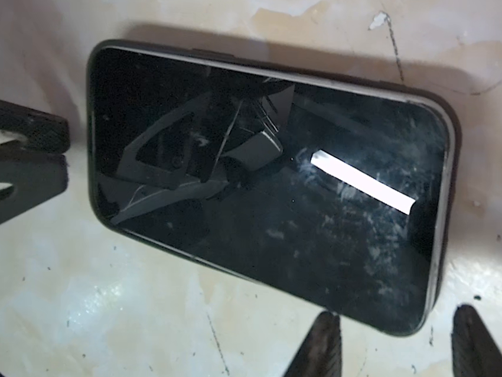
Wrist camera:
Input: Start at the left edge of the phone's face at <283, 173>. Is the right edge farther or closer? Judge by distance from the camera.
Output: Closer.
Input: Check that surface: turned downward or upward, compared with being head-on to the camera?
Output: Down.
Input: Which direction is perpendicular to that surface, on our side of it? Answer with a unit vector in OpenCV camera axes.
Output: [-0.58, 0.30, -0.76]
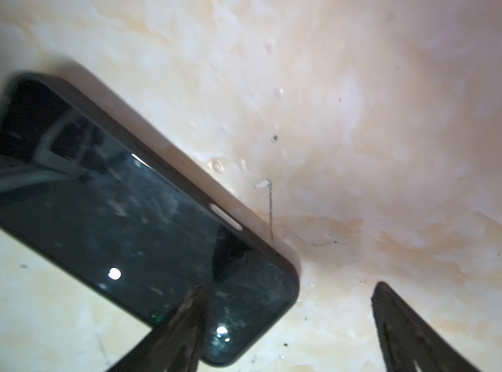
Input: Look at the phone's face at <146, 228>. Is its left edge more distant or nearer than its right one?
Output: More distant.
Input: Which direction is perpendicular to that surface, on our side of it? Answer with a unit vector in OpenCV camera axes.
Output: [-0.20, 0.30, -0.93]
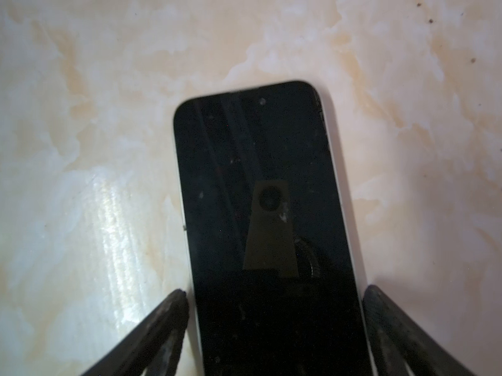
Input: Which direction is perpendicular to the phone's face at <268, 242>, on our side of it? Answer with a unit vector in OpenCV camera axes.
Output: [-0.10, -0.06, -0.99]
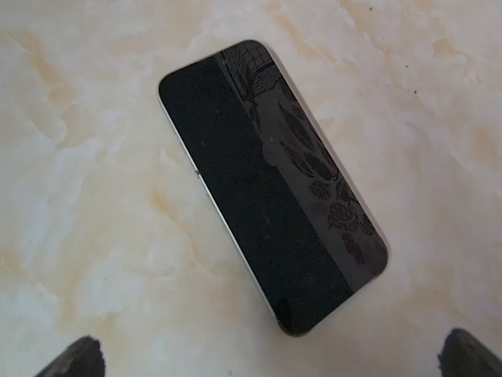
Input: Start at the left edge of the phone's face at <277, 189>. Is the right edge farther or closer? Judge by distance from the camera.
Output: Farther.
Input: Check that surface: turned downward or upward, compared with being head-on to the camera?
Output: Up.
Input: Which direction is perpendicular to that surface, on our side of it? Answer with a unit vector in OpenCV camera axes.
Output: [0.14, -0.22, -0.97]
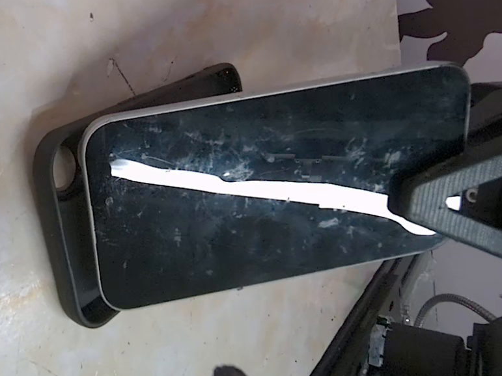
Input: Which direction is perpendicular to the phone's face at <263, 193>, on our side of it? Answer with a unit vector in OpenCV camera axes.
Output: [0.49, 0.28, -0.83]
